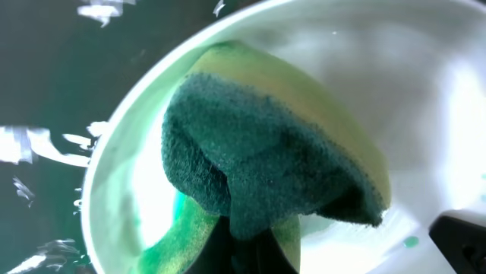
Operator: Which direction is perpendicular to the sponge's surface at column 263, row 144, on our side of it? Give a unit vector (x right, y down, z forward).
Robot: x=-0.04, y=0.04, z=-1.00
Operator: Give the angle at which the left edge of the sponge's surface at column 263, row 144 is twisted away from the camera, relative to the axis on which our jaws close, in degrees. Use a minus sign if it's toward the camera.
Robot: 2
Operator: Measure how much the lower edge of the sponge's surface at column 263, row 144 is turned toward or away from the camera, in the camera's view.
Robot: Away by 4°.
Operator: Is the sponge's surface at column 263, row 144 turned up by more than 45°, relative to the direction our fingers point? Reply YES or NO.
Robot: NO
